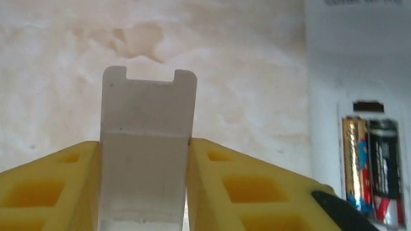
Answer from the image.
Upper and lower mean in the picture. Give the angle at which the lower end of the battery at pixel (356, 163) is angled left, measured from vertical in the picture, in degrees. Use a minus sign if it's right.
-3
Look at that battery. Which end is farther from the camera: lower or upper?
The lower end
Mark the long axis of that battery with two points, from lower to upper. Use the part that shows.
(359, 213) and (354, 117)
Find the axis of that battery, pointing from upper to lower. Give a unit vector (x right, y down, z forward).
x=-0.02, y=0.99, z=0.14
